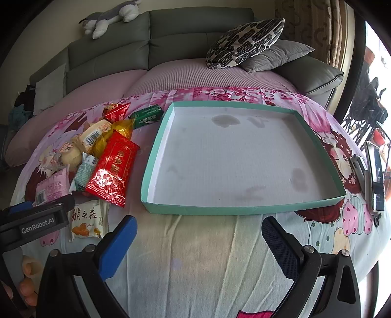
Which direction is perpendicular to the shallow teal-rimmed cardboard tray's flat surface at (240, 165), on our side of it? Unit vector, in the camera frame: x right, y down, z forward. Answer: [-0.05, -0.67, -0.74]
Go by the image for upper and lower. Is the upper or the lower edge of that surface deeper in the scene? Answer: upper
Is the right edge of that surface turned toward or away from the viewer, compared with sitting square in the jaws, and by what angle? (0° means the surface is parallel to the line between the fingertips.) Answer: 2 deg toward
